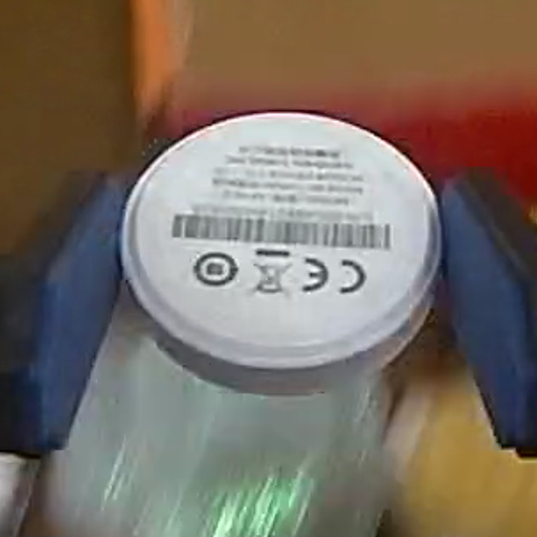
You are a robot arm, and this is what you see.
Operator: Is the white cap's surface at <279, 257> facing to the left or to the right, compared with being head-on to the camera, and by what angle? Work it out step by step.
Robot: Normal (right, down, forward): [-0.07, -0.46, -0.88]
Result: 4 degrees to the left.
